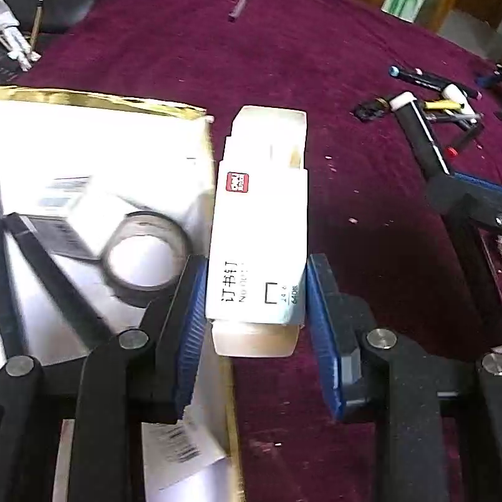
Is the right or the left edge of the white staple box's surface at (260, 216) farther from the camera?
Right.
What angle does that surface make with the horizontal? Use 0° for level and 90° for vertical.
17°.
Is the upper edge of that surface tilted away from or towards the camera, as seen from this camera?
Away.
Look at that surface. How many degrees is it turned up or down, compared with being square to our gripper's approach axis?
Up by 45°.
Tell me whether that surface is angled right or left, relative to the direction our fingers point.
Right.
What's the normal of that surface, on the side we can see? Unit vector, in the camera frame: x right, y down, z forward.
[0.12, -0.29, -0.95]
